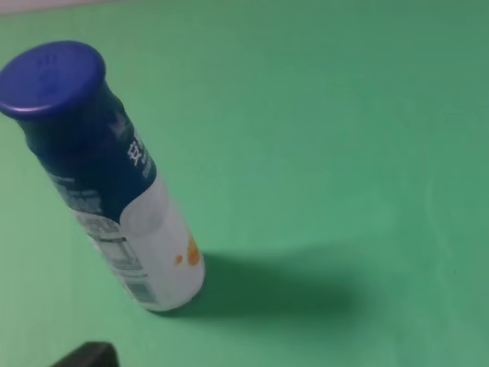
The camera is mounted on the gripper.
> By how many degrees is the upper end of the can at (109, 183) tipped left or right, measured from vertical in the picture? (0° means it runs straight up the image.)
32° left.
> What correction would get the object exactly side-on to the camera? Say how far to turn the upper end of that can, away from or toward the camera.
Turn it 48° away from the camera.
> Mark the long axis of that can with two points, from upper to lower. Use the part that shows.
(26, 51) and (185, 303)
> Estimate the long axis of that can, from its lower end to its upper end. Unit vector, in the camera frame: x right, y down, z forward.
[-0.21, -0.61, -0.76]
